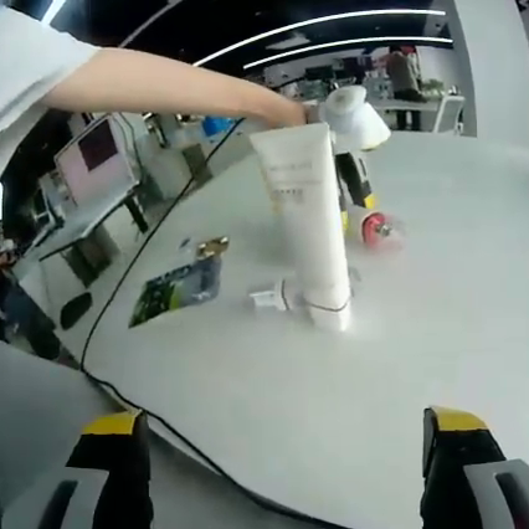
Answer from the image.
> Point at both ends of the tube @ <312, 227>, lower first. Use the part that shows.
<333, 331> and <287, 125>
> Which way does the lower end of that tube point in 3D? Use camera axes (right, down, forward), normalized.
[0.29, 0.81, 0.51]
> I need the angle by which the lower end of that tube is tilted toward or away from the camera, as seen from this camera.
Away by 30°
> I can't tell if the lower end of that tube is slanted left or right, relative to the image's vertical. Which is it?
Right
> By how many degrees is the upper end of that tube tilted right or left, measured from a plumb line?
0°
